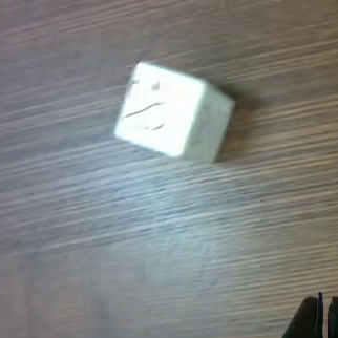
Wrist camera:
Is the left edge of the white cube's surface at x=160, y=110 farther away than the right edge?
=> yes
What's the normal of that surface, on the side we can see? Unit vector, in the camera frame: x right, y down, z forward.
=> [-0.49, -0.05, -0.87]
